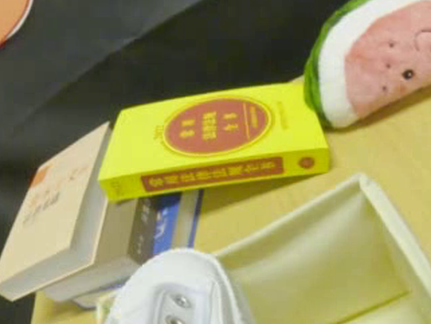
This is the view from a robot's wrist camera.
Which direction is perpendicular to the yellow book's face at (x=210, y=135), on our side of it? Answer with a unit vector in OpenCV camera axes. (-0.17, -0.73, -0.66)
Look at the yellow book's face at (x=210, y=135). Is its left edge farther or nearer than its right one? Farther
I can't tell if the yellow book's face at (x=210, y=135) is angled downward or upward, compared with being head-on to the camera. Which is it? Up
